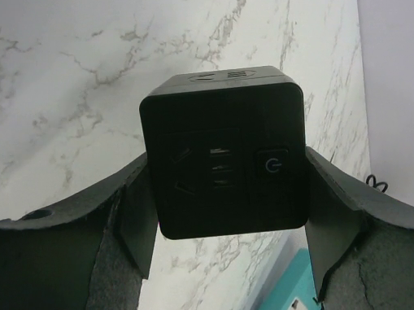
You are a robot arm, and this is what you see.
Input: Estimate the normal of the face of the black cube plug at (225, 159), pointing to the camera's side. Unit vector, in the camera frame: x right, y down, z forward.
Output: [-0.05, 0.33, -0.94]
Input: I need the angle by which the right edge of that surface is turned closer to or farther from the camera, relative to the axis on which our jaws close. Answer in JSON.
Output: {"direction": "farther", "degrees": 2}
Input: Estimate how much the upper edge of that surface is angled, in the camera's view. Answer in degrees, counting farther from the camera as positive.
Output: -20
